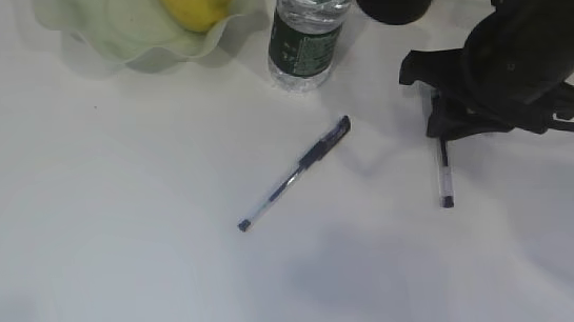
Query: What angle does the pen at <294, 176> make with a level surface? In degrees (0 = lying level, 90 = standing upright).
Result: 3°
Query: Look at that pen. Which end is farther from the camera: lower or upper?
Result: the upper end
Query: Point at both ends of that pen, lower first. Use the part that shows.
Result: <241, 230> and <350, 119>
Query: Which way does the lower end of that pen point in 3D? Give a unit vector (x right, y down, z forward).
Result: x=-0.65, y=0.65, z=-0.39
